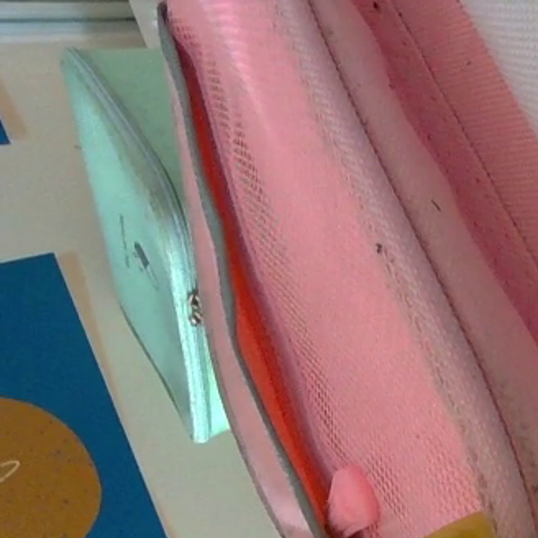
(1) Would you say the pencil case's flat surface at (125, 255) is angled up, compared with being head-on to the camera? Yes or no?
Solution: No
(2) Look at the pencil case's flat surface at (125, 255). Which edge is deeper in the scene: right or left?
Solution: Left
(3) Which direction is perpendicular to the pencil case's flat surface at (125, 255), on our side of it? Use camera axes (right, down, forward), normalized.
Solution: x=-0.91, y=0.27, z=-0.31
